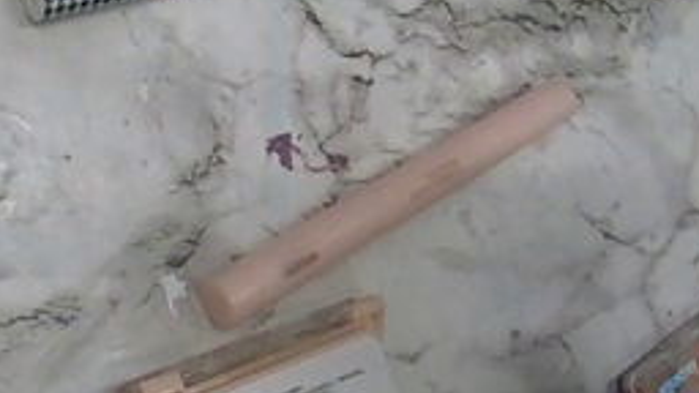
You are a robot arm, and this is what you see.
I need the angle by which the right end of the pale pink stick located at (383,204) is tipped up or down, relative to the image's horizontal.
up by 31°
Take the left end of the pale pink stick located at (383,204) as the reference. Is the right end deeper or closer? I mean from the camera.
deeper
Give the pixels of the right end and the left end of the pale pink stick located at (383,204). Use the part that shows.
(573,89) and (205,311)
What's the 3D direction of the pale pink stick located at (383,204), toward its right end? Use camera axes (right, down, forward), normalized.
[0.67, -0.38, 0.64]
